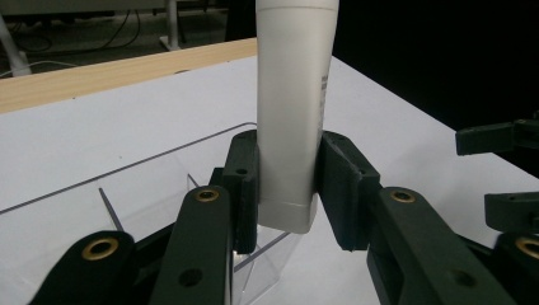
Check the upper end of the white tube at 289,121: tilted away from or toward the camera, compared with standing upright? away
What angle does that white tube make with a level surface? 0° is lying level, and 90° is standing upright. 61 deg
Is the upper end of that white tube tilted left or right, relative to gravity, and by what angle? 18 deg left
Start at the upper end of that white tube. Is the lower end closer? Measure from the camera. no
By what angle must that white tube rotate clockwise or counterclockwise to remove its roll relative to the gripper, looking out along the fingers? 0 deg
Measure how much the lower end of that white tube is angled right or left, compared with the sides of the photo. 1 deg left
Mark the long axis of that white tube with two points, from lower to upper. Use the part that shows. 286,232 and 292,0
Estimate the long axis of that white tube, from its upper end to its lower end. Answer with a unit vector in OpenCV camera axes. (0.00, 0.95, 0.31)
